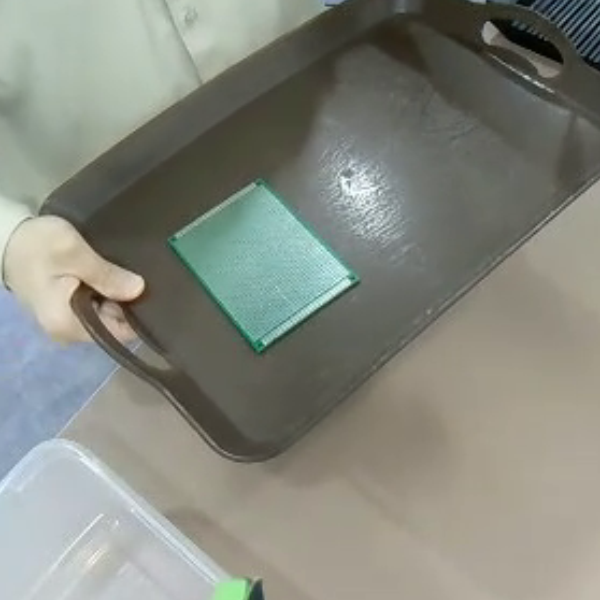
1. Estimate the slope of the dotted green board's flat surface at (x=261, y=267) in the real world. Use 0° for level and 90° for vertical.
1°
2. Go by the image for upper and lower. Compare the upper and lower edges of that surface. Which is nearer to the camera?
lower
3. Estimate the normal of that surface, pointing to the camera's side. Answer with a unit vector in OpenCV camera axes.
x=-0.20, y=-0.52, z=-0.83
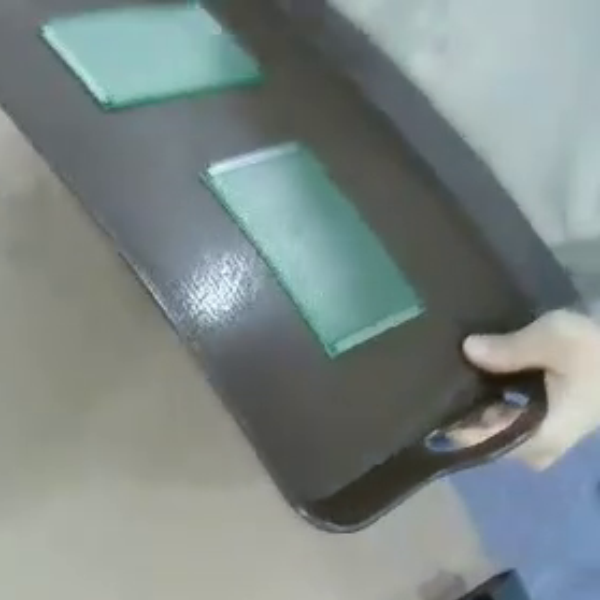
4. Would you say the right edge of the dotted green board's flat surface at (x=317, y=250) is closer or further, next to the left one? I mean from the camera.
further
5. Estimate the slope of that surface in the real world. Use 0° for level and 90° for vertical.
4°
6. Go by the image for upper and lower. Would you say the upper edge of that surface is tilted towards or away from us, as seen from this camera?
away
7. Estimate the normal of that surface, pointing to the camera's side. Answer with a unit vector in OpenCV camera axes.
x=0.43, y=-0.50, z=-0.75
